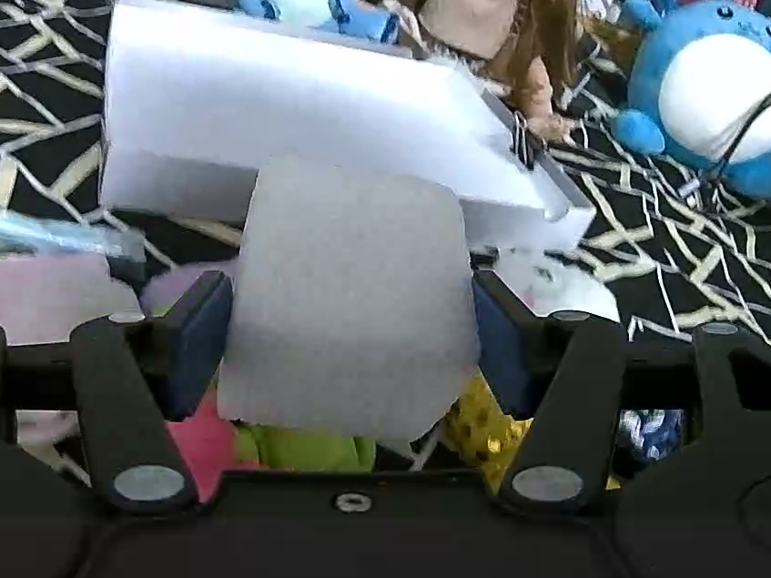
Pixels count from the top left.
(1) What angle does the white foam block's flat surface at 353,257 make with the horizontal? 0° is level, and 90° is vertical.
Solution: 16°
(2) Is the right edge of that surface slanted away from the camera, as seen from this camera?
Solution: yes
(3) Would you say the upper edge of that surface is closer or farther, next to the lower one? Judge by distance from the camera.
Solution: farther
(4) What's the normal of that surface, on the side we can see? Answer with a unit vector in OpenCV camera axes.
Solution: x=0.19, y=-0.60, z=-0.78
